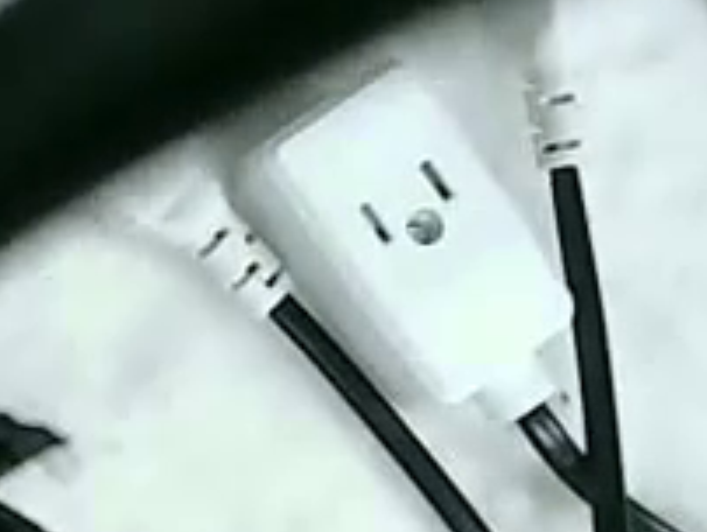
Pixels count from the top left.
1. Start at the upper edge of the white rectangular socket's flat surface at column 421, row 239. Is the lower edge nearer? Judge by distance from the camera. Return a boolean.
true
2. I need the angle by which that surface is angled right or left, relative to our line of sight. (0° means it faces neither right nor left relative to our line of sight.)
25 degrees right
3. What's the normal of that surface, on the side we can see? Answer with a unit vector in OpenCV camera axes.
x=0.37, y=-0.23, z=-0.90
